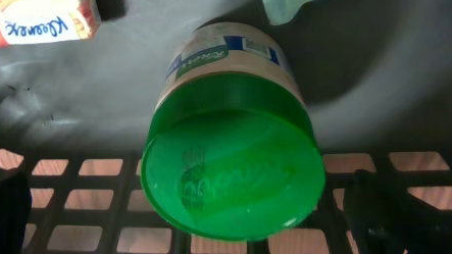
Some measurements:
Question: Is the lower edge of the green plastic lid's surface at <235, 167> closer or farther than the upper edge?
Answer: farther

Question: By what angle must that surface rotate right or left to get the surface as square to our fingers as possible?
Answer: turn it right by 6 degrees

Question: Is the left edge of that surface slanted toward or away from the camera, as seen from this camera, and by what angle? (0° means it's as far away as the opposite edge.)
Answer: toward the camera by 2 degrees

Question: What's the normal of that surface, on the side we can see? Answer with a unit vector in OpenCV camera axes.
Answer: (0.00, 0.56, -0.83)

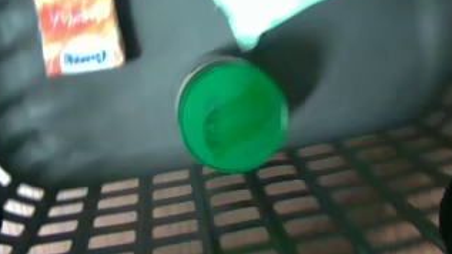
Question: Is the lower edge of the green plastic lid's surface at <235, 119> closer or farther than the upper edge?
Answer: farther

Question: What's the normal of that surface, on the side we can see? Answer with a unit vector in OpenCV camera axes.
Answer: (0.13, 0.21, -0.97)

